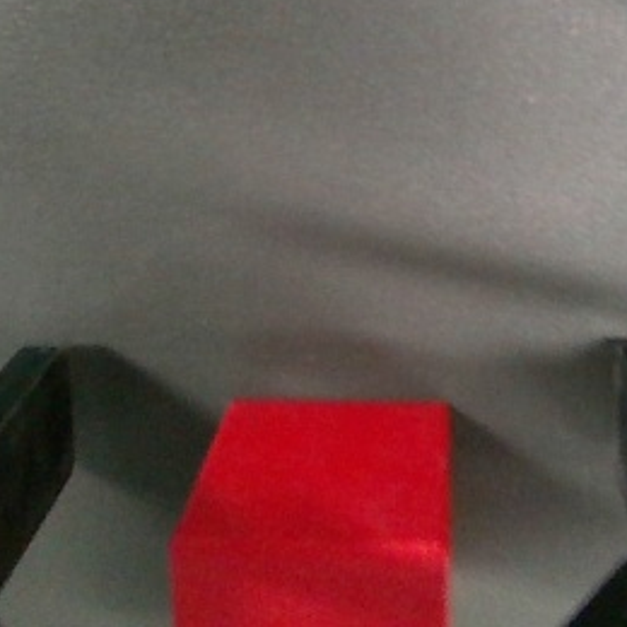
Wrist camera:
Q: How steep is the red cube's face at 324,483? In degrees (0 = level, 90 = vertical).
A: 86°
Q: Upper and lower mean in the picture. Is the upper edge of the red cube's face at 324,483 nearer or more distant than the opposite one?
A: More distant
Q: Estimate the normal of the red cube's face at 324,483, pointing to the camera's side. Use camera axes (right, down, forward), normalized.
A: [-0.01, -0.89, -0.45]
